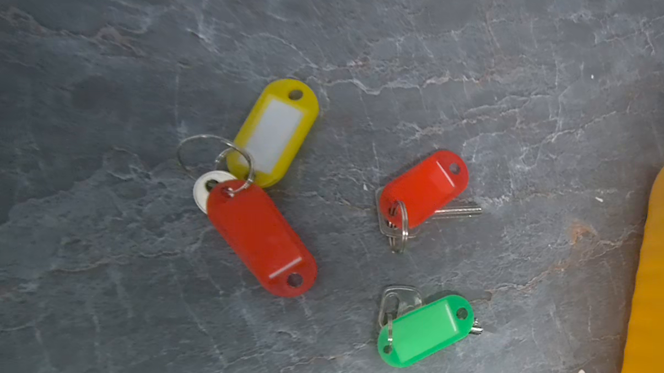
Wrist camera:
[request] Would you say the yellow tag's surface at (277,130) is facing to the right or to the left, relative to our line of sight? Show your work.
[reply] Normal (right, down, forward): (-0.19, -0.40, -0.90)
Result: left
